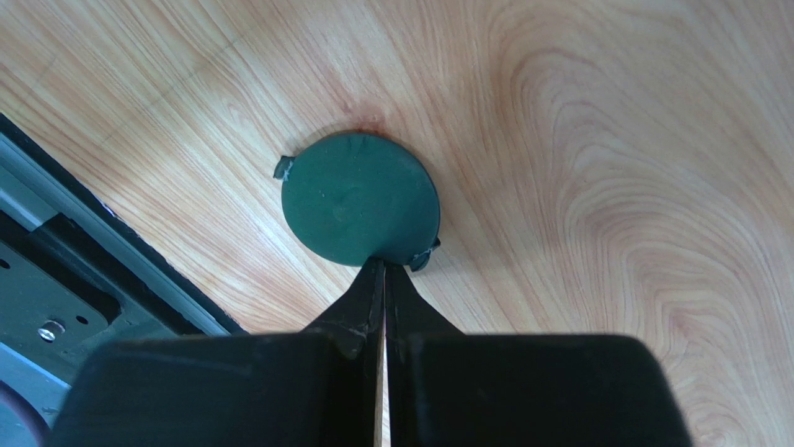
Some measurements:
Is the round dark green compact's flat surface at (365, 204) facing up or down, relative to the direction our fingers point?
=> Up
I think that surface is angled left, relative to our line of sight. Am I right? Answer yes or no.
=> Yes
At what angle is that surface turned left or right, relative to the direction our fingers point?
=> 10° left
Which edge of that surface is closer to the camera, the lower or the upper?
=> The upper edge
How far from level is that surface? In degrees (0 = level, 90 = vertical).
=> 6°
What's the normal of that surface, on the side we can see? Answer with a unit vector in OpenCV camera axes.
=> x=-0.16, y=0.50, z=-0.85
